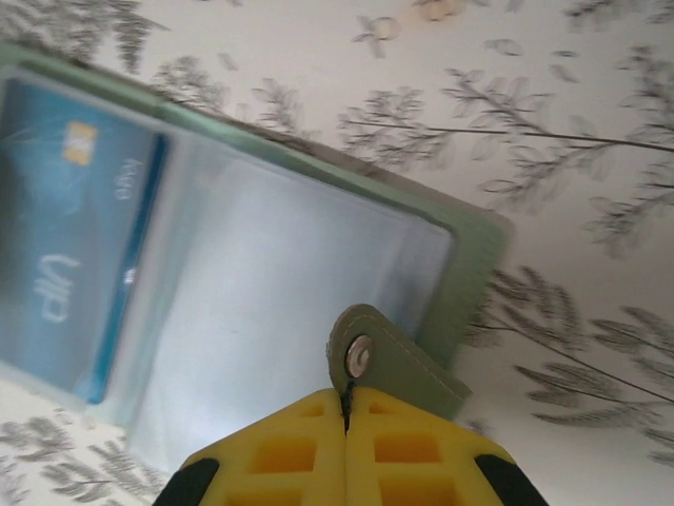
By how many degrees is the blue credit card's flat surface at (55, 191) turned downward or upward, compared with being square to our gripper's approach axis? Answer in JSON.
{"direction": "up", "degrees": 19}
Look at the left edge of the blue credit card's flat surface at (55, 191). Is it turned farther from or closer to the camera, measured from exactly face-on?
Farther.
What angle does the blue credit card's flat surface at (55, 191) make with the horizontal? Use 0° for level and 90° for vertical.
3°.
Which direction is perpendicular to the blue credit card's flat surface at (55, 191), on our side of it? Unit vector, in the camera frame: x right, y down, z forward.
[-0.18, 0.11, -0.98]
